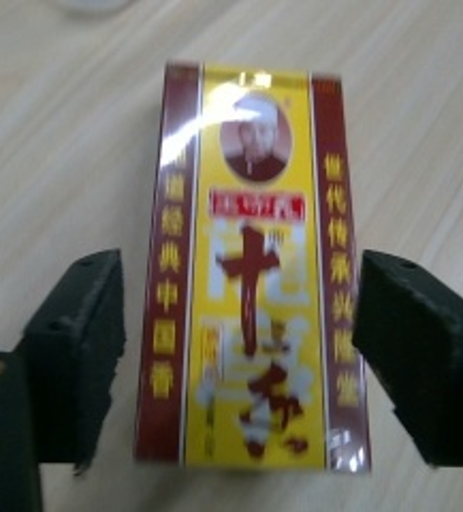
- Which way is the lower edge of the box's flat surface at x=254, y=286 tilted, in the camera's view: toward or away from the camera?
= toward
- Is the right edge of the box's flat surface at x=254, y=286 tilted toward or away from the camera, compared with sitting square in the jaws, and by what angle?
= 4° away
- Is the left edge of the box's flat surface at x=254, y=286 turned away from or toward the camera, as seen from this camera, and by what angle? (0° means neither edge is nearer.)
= 10° toward
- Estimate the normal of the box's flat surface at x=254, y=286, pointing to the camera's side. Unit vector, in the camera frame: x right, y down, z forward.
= (0.12, -0.30, -0.95)
